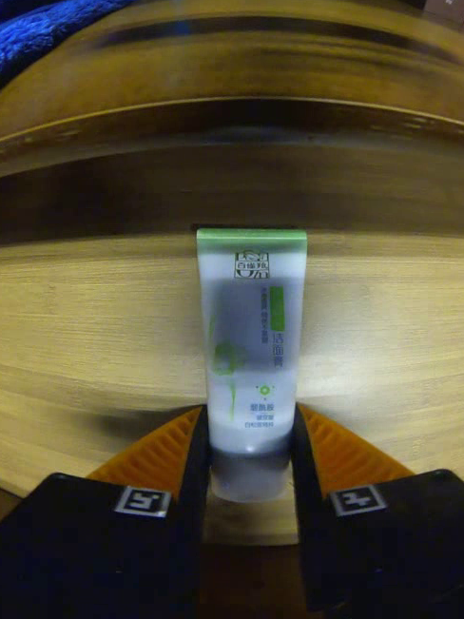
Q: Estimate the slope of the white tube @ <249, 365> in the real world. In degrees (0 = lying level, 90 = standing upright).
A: 12 degrees
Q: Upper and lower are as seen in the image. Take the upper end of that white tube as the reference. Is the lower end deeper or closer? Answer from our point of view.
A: deeper
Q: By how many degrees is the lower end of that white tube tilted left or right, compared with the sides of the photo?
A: right by 1 degree
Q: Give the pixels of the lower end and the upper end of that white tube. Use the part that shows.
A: <252, 500> and <246, 228>
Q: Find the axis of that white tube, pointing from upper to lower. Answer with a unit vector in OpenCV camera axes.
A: x=0.02, y=0.99, z=0.14
